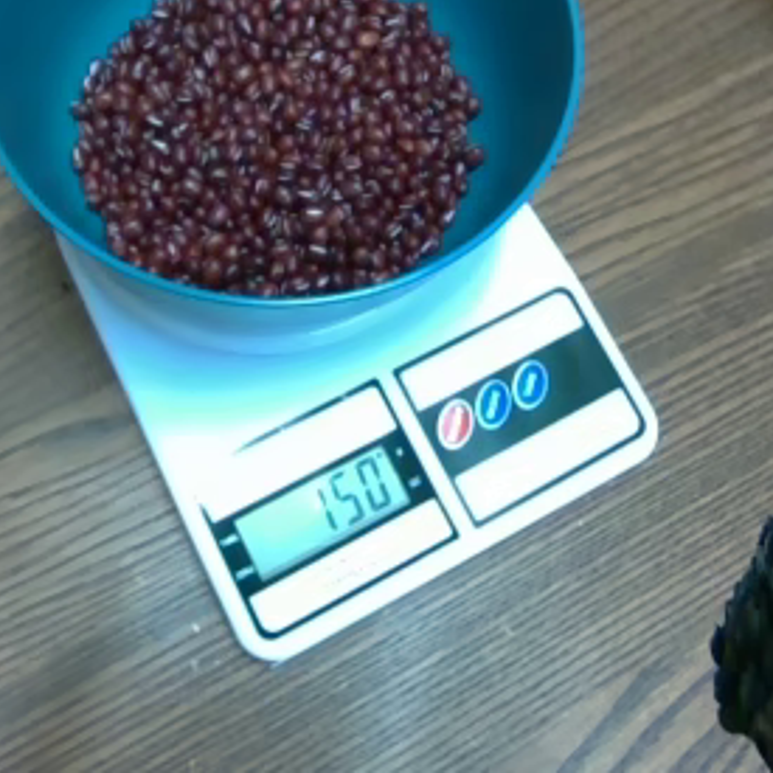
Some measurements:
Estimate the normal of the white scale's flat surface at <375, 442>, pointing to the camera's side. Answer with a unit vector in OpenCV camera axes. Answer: [0.15, -0.18, -0.97]
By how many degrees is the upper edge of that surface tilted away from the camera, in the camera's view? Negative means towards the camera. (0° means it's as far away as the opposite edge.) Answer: 7
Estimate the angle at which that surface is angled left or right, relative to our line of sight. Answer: 8° right.
